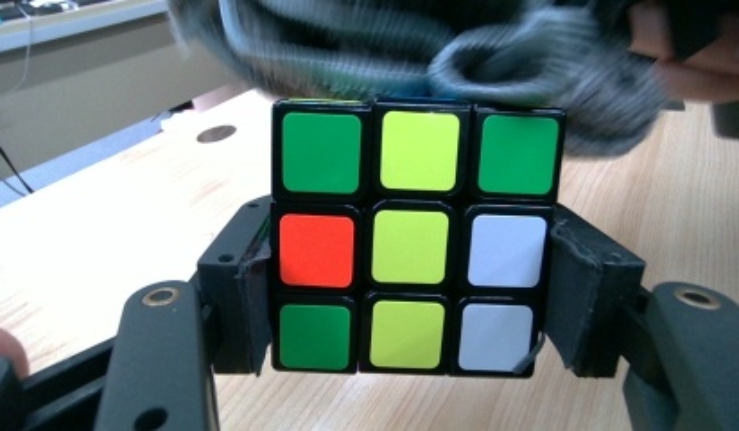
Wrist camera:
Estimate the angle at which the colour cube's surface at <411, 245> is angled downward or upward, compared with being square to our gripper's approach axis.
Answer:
Up by 9°.
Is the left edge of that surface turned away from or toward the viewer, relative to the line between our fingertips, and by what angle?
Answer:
0°.
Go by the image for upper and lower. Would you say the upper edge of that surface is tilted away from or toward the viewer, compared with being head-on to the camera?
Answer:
Toward.
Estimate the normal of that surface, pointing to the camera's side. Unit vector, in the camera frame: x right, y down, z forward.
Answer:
[0.02, 0.14, -0.99]
